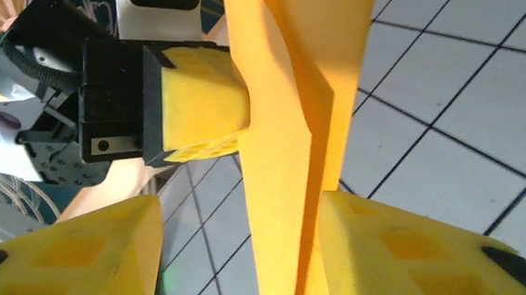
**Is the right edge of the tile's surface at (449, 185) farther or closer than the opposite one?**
Closer.

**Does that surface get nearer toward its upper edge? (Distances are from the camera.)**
No.

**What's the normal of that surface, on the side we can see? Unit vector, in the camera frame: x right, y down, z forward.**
(-0.70, -0.49, -0.52)

